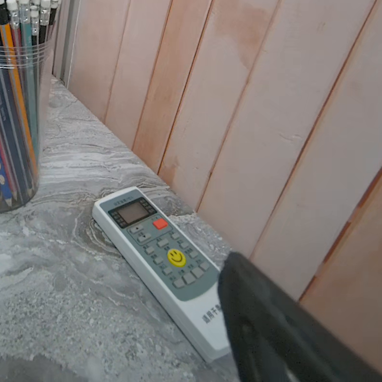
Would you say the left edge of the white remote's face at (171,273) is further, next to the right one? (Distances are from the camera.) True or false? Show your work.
Normal (right, down, forward): (0.31, -0.75, -0.59)
Result: false
